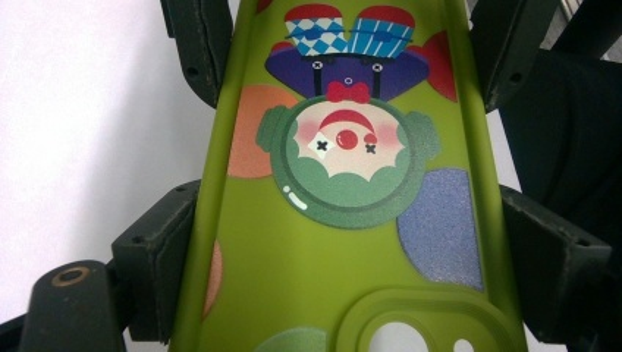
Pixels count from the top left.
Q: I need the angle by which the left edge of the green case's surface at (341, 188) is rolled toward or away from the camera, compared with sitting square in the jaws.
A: 0 deg.
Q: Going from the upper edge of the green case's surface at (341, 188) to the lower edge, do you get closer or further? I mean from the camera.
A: Closer.
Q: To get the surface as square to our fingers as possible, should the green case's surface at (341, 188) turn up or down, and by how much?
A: Turn it down by 39 deg.
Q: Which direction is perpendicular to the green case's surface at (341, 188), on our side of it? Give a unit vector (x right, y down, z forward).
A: x=-0.01, y=-0.37, z=-0.93
